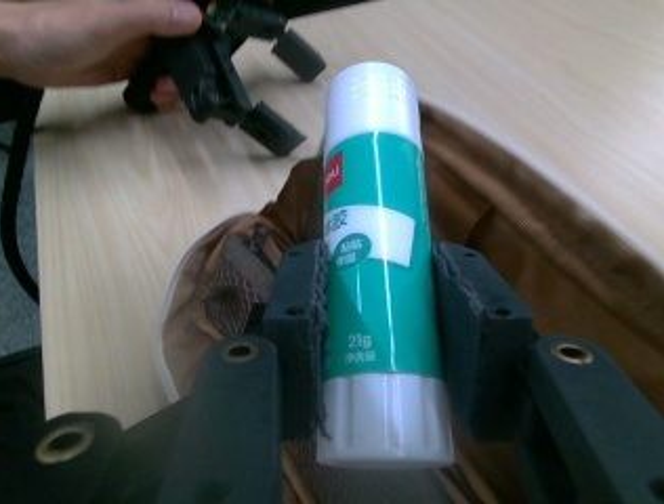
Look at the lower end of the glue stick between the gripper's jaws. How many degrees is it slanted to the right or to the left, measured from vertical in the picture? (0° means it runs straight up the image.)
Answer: 4° right
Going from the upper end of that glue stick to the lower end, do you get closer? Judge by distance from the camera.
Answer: yes
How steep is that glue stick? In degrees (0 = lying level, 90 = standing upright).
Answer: 10°
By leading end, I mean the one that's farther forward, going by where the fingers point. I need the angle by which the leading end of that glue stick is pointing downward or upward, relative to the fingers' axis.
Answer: 44° up
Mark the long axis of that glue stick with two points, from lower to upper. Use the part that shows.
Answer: <390, 466> and <364, 63>
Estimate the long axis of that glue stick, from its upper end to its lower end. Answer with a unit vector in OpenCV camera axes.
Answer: (0.01, 0.87, -0.49)
